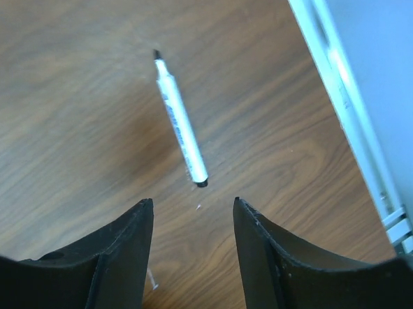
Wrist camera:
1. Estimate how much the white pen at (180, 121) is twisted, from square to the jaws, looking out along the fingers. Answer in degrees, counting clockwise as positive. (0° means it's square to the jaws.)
-22
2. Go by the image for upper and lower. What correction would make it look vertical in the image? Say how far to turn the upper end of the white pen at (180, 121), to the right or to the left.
turn it right by 19°
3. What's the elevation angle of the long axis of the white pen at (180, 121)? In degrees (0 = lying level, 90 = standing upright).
3°
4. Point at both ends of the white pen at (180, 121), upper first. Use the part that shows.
(155, 50) and (203, 187)
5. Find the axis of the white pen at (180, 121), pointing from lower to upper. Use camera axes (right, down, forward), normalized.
x=-0.31, y=-0.92, z=-0.24
